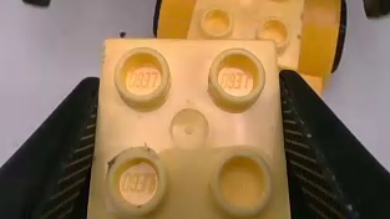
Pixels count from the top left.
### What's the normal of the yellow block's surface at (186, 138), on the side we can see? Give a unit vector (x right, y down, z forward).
(-0.01, -0.20, -0.98)

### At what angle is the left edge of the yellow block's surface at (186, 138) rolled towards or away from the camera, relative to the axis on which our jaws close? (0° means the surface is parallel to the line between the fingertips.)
Away by 1 degree.

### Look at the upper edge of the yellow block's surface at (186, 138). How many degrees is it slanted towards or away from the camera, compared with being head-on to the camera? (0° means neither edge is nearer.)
Away by 9 degrees.

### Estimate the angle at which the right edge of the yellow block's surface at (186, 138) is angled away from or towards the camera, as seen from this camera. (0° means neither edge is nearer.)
Towards by 2 degrees.

